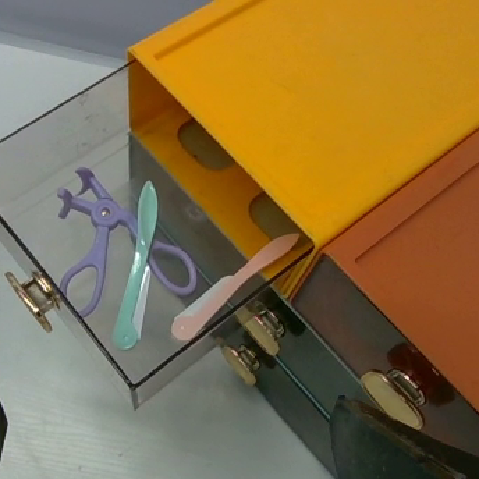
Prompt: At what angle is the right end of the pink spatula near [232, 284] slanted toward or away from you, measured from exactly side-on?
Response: 23° away

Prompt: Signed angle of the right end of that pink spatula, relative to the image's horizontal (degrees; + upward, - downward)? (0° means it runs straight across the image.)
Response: 40

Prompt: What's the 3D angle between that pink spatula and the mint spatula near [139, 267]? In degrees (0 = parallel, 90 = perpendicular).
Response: 42°

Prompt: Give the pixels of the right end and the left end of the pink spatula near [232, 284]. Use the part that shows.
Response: [295, 231] and [172, 335]

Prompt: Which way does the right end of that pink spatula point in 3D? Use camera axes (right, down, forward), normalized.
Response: x=0.70, y=-0.56, z=0.44

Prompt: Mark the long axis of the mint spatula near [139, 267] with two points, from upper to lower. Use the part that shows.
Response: [153, 182] and [126, 350]

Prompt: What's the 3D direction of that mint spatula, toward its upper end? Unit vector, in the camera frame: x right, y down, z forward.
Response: x=0.12, y=-0.95, z=0.29

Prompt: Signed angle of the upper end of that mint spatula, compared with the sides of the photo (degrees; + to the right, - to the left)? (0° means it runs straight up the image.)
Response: 9

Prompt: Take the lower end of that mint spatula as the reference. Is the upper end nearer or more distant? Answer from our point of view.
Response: more distant

